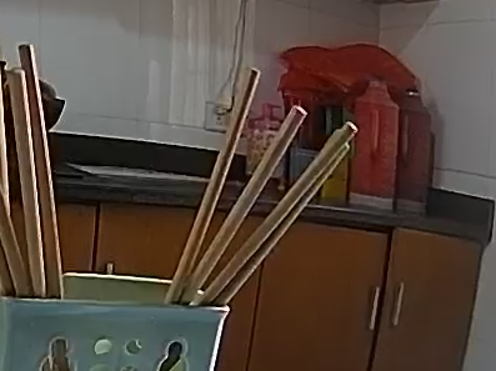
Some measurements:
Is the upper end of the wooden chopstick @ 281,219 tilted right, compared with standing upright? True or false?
true
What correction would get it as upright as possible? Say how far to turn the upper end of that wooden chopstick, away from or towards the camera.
turn it away from the camera by 6°
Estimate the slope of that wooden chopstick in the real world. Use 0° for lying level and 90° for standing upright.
58°
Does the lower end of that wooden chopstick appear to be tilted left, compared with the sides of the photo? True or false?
true
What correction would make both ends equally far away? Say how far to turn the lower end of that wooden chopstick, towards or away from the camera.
turn it towards the camera by 8°
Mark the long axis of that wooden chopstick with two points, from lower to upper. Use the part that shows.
204,312 and 355,125
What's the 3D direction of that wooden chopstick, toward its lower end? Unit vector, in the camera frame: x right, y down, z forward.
x=-0.63, y=0.77, z=0.13
